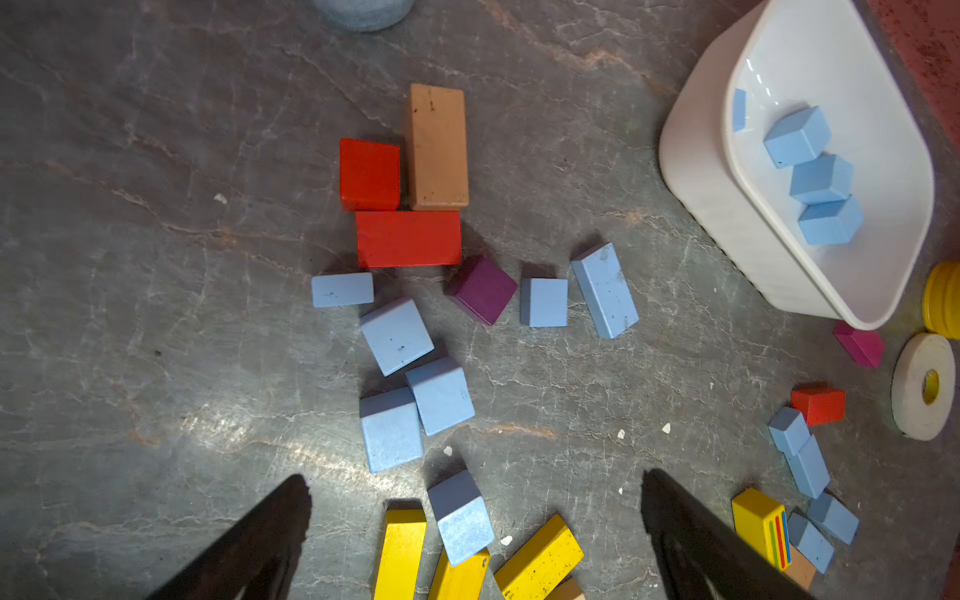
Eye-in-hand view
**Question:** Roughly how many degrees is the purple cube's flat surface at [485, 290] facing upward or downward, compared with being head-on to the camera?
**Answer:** downward by 2°

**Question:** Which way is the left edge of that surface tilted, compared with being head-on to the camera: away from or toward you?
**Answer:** toward me

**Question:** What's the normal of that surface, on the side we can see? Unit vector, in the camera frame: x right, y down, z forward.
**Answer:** [0.35, 0.06, -0.94]

